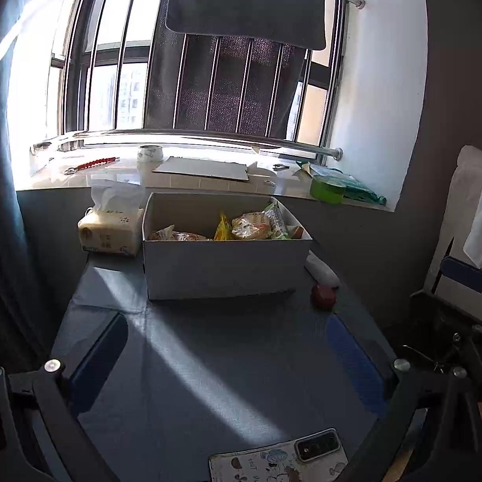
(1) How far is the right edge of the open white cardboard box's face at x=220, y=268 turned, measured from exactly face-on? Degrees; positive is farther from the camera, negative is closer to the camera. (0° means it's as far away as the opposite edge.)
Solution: 15
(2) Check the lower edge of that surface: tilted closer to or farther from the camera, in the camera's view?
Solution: Farther from the camera
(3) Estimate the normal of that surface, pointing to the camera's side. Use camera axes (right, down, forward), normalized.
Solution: [0.27, 0.52, -0.81]
